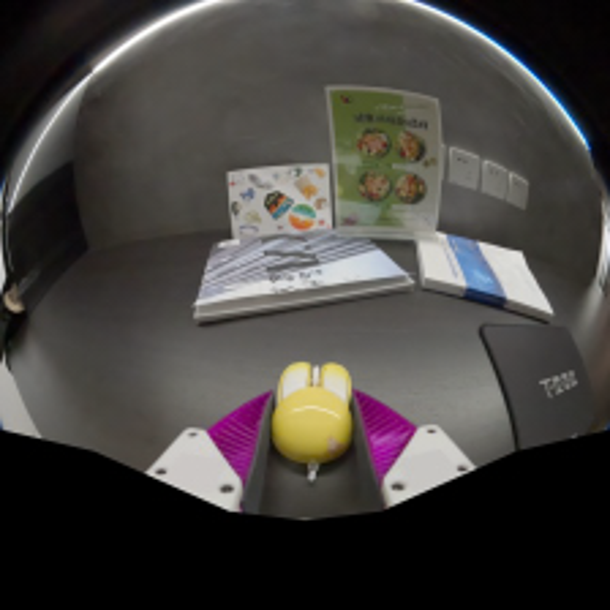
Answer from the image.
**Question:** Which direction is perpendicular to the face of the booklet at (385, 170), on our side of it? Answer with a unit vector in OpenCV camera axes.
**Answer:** [-0.11, 0.62, -0.78]

